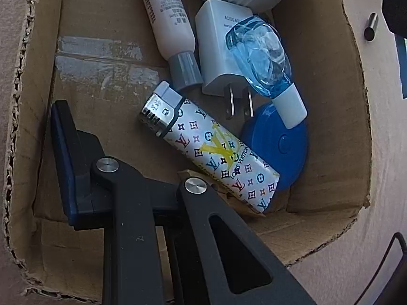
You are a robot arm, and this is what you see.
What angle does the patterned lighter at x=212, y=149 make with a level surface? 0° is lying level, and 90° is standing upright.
12°.
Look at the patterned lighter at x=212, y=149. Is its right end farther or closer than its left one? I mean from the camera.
Farther.
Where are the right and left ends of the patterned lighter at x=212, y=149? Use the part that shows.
x=272, y=201 and x=149, y=97
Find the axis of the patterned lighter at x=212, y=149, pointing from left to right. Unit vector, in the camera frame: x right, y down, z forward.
[0.76, 0.62, 0.19]
